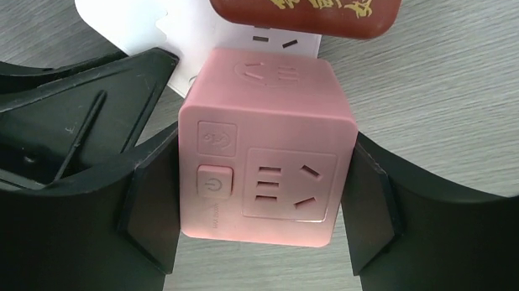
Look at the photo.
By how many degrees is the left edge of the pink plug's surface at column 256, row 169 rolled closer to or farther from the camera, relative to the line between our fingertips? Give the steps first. Normal (right, down, forward): (-0.01, 0.49, -0.87)
Line between the fingertips: (1.00, 0.01, -0.03)
Result: Closer to the camera by 1 deg
